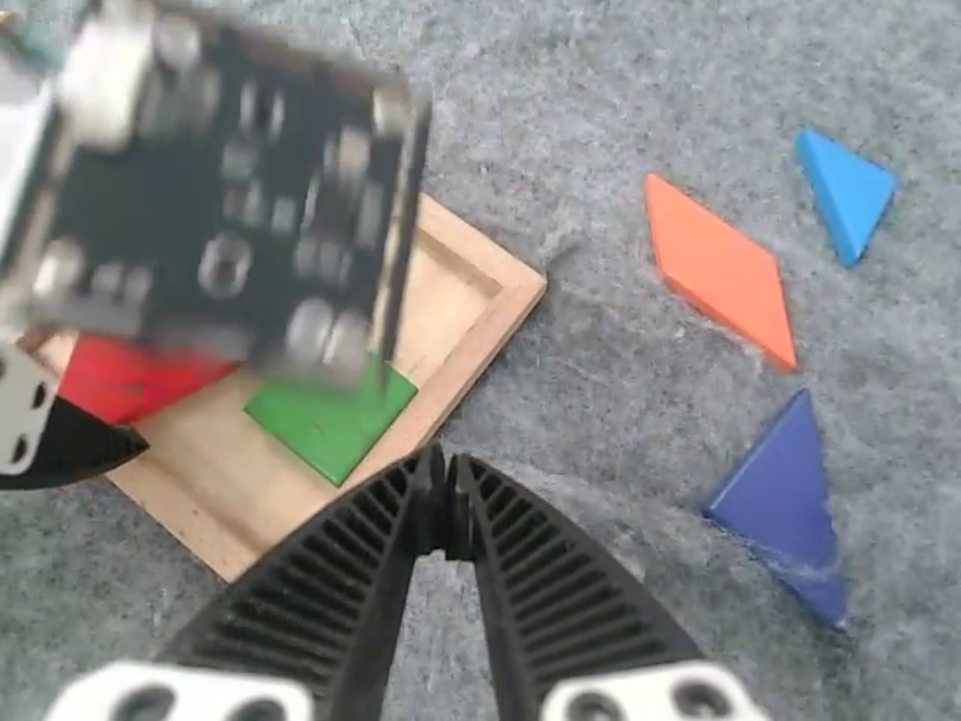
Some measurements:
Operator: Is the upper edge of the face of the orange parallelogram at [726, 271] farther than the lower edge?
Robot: Yes.
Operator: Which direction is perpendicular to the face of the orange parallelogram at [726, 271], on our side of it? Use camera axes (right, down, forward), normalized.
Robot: x=-0.04, y=-0.24, z=-0.97
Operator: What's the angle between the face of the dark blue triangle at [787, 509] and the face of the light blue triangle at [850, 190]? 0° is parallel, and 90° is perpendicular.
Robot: 2°.
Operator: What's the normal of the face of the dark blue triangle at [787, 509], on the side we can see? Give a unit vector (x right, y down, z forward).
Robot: x=0.05, y=-0.30, z=-0.95
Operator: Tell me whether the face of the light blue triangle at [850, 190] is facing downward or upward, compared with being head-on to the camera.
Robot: Up.
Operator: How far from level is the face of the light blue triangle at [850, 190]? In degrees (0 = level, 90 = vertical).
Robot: 2°.
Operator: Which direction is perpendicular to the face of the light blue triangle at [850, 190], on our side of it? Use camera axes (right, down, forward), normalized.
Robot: x=0.03, y=-0.28, z=-0.96
